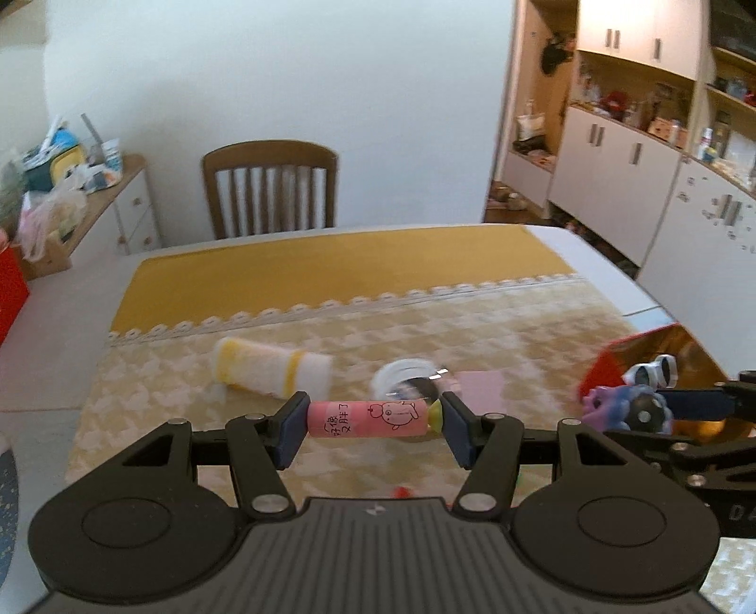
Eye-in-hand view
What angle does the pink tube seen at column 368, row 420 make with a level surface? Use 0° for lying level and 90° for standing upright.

4 degrees

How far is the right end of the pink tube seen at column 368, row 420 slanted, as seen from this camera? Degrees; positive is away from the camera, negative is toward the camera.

1

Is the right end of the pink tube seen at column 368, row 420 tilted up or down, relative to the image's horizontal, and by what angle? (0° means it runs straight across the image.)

3 degrees up

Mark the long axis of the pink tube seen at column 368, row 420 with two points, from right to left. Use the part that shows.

column 427, row 416 and column 307, row 422

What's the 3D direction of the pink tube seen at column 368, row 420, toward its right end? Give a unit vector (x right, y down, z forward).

(1.00, -0.05, 0.06)

